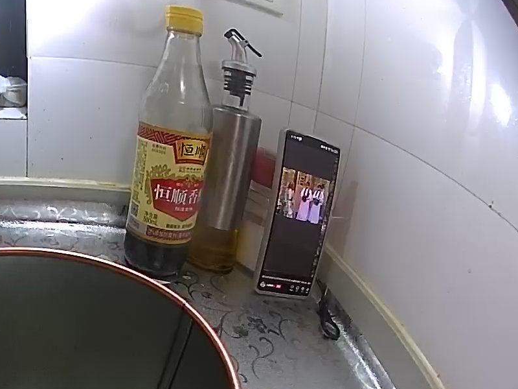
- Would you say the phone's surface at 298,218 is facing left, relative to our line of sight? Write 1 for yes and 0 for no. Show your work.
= Normal (right, down, forward): (0.47, 0.20, -0.86)
Result: 0
